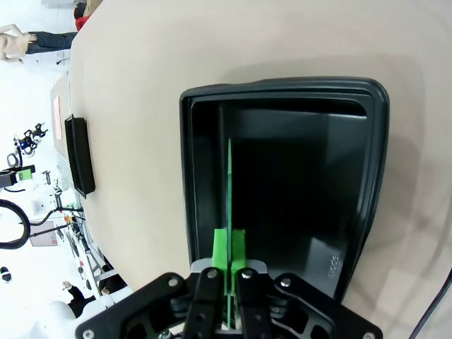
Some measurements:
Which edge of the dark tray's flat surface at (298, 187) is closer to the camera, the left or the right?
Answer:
the right edge
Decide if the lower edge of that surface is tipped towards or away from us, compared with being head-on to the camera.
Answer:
away from us
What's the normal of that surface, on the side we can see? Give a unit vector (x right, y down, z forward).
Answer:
[-0.71, 0.17, -0.68]
